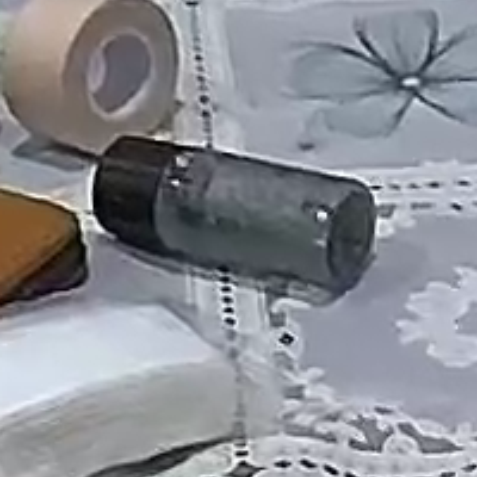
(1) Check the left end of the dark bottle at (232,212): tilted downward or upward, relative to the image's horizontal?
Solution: Upward
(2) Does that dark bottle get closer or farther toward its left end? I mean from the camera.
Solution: Farther
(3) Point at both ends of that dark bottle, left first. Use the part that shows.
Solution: (91,179) and (372,248)
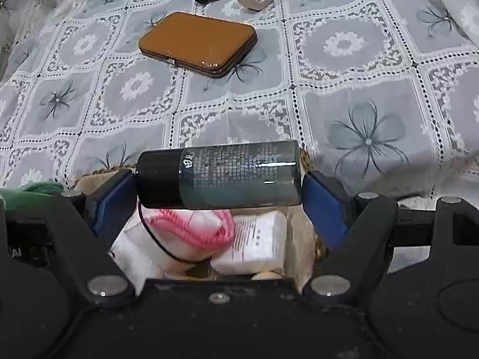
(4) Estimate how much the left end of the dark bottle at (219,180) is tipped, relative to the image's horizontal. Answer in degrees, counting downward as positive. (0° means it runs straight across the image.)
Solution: 5
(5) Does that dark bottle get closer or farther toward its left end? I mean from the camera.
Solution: Farther
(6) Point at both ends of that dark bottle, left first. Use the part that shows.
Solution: (136,185) and (301,172)
